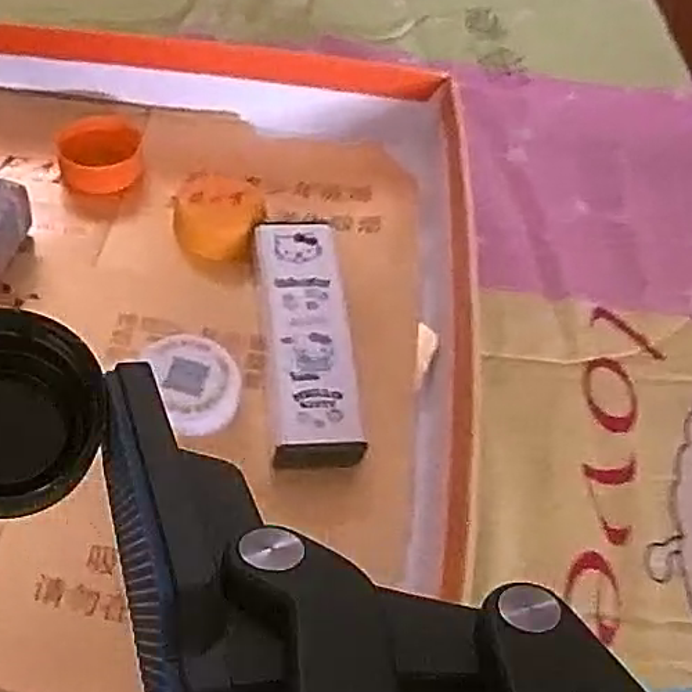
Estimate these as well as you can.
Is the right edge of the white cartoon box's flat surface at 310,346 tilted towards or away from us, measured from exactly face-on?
Away from us.
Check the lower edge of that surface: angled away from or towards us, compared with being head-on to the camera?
Towards us.
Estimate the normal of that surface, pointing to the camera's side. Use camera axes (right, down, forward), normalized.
(0.16, -0.57, -0.81)
